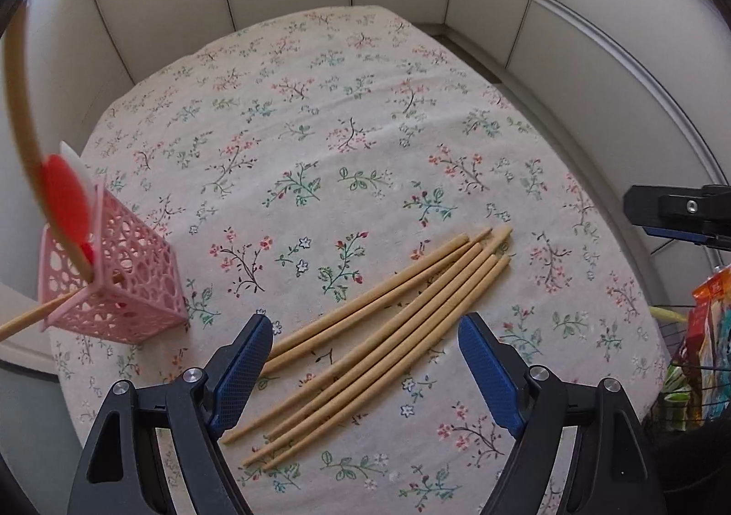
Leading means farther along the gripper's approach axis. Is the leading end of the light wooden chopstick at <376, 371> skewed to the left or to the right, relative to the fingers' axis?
Right.
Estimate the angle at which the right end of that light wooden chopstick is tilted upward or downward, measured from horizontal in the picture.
39 degrees up.
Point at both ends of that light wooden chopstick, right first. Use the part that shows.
<495, 257> and <243, 464>
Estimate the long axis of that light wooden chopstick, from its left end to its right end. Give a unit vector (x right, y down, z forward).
x=0.76, y=-0.60, z=0.23
